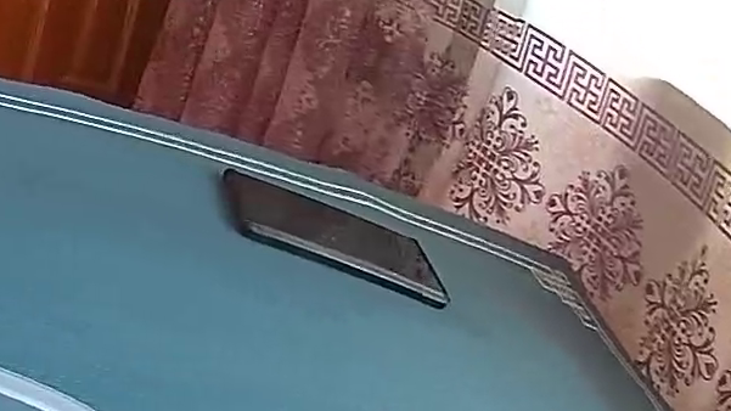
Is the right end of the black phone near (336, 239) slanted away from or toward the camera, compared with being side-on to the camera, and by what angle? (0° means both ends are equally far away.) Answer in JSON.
{"direction": "away", "degrees": 28}
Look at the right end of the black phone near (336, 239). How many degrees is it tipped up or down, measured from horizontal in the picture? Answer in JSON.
{"direction": "down", "degrees": 21}
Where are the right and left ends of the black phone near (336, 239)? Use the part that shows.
(453, 287) and (216, 195)
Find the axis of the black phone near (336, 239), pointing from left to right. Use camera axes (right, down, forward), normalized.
(0.83, 0.30, 0.47)
